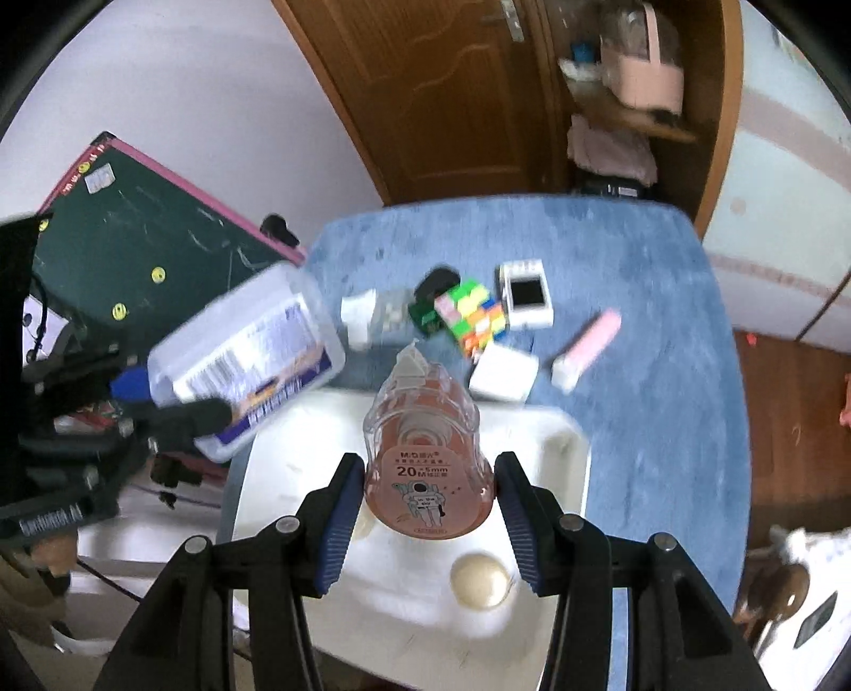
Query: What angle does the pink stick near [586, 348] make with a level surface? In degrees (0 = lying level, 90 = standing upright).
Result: 1°
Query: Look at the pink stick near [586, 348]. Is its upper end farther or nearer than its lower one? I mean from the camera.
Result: Farther
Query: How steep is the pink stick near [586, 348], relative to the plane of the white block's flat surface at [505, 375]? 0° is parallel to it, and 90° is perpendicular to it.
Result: 2°
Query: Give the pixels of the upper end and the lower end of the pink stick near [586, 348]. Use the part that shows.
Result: [617, 311] and [554, 386]
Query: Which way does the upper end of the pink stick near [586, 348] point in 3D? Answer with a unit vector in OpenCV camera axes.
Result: x=0.72, y=-0.67, z=0.15
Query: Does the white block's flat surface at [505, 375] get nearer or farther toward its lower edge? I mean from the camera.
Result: Nearer
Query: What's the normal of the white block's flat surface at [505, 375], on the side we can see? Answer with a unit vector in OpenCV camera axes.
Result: x=-0.31, y=-0.46, z=-0.83
